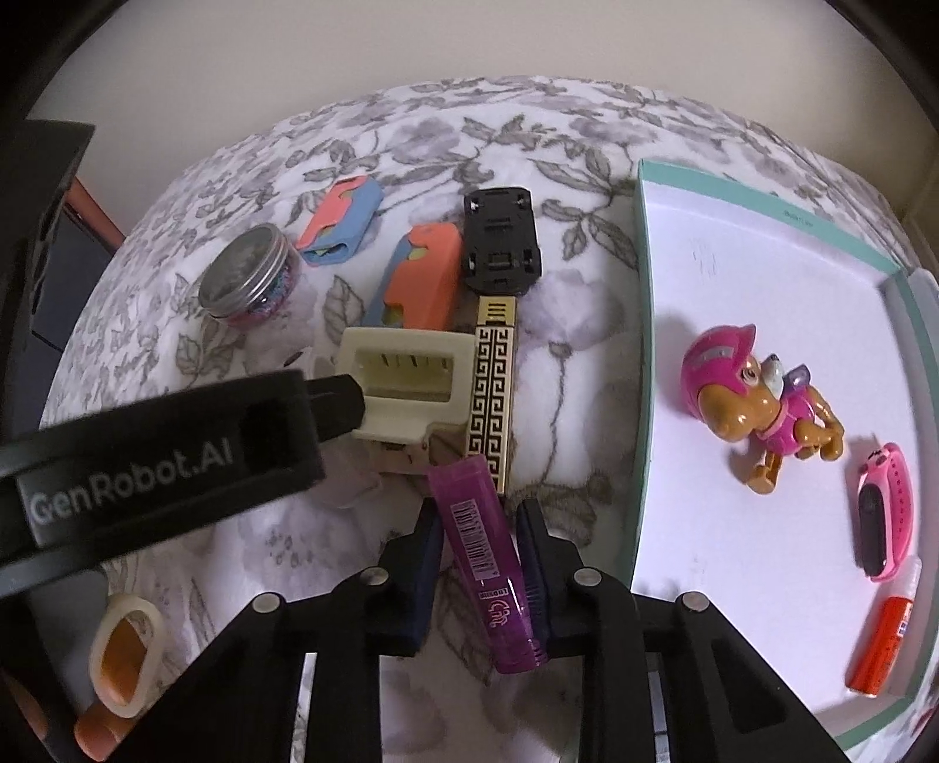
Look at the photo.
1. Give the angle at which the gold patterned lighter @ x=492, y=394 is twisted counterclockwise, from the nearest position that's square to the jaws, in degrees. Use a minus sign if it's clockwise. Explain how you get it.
Ends: upper x=493, y=295; lower x=490, y=494
Axis, lower to upper (right, down, forward): x=0.03, y=-0.92, z=0.40
Fingers: x=0.01, y=-0.17, z=0.99
Result: -2
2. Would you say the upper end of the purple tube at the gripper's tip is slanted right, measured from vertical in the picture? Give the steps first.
Ends: upper x=454, y=460; lower x=525, y=671
Result: no
